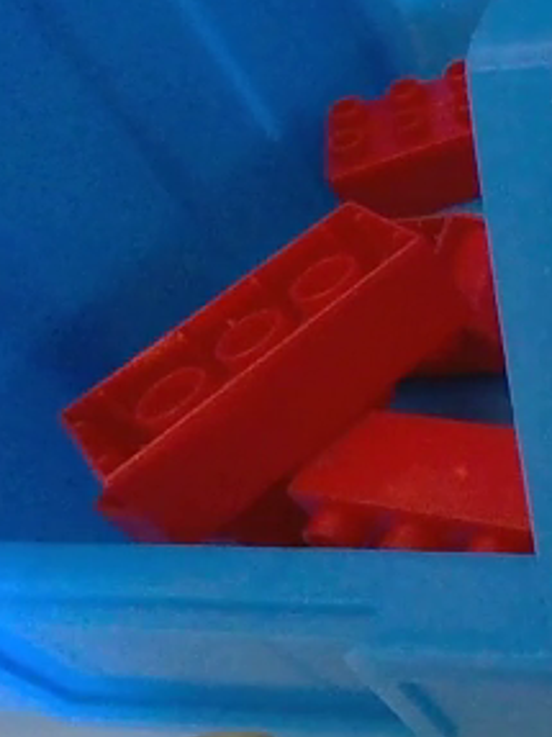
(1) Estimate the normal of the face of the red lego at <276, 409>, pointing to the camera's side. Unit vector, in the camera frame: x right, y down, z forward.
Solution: x=0.31, y=0.19, z=-0.93
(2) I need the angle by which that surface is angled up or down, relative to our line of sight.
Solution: down by 13 degrees
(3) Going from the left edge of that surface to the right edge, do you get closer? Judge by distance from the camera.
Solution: nope
